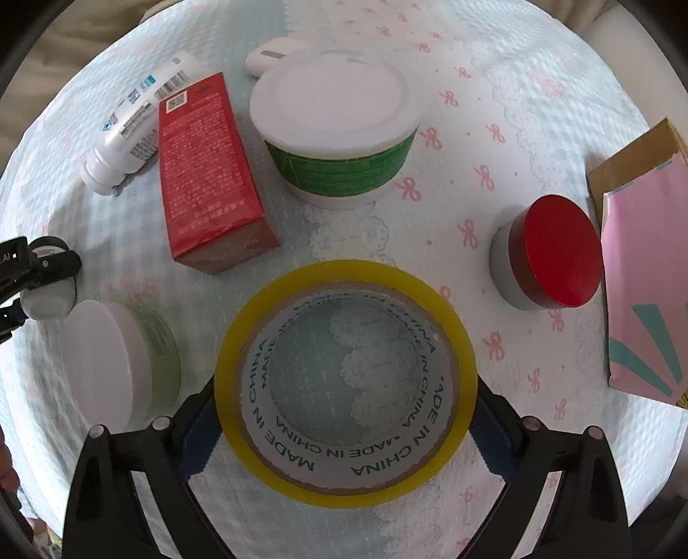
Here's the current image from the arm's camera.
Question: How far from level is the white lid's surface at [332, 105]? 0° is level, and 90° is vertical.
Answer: 5°

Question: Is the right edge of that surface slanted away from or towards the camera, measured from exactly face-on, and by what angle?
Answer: 3° towards

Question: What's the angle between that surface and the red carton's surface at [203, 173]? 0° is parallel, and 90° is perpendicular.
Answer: 7°

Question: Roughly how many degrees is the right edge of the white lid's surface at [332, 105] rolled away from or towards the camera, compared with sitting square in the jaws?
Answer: 0°

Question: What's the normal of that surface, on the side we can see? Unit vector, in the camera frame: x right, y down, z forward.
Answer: (0.00, -0.04, -1.00)

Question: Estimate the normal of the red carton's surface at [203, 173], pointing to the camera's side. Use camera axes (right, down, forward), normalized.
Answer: (0.02, -0.16, -0.99)

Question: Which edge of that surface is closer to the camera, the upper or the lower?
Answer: lower

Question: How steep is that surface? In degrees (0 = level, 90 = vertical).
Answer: 3°

